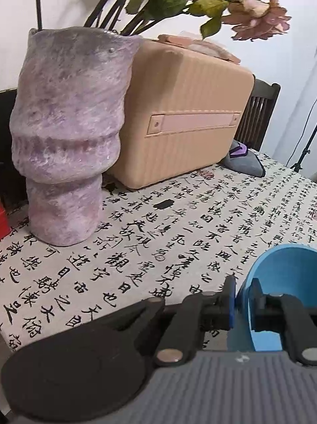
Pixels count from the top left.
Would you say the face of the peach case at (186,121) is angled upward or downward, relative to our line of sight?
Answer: Downward
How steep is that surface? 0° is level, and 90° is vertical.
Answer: 89°
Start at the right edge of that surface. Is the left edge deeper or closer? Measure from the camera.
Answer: Closer
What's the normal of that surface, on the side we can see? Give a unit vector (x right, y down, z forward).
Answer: (0.69, 0.52, -0.51)
